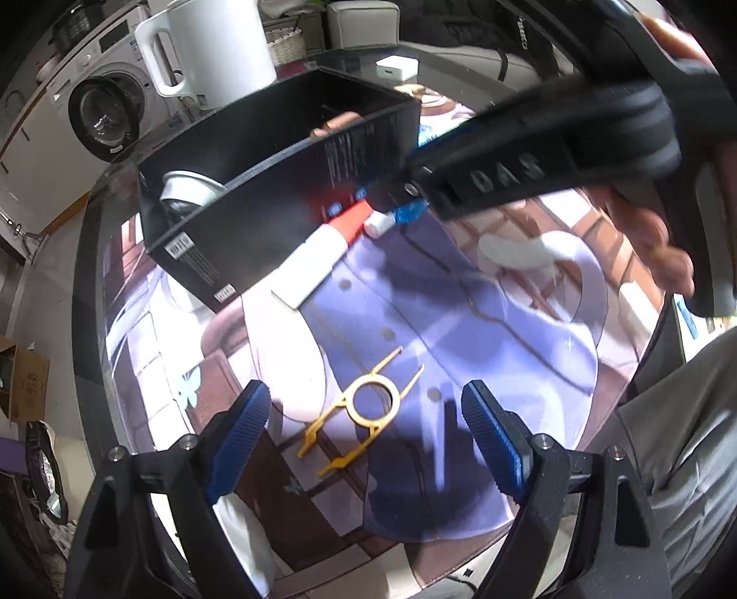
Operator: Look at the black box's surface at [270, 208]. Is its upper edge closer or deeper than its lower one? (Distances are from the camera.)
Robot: closer
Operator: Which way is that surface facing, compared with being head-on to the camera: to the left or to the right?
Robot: to the right
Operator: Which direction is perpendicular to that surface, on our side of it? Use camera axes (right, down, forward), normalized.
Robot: (0.62, 0.70, -0.36)
